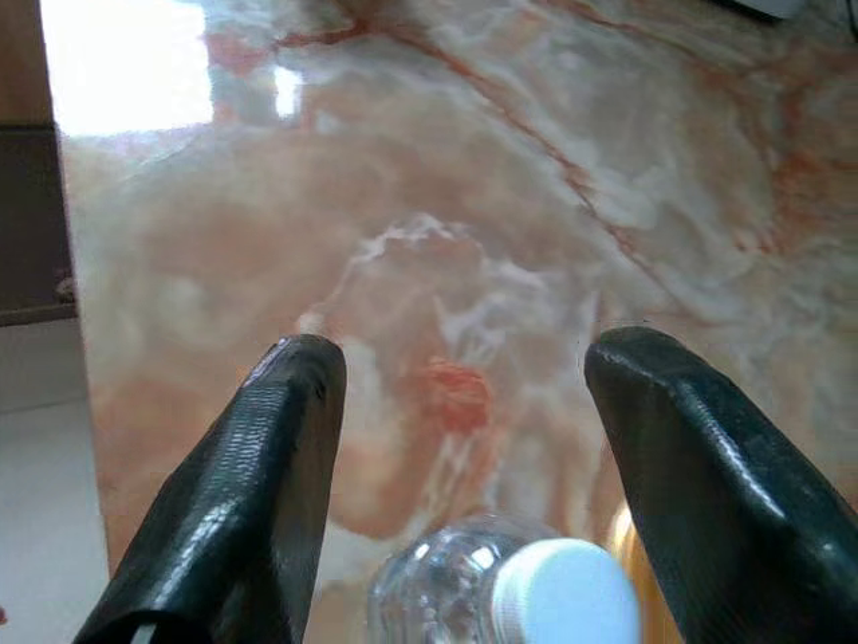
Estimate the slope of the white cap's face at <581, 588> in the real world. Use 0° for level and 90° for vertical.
5 degrees
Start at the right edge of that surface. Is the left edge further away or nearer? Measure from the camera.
nearer
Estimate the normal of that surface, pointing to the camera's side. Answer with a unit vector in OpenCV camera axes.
x=0.19, y=-0.45, z=-0.87
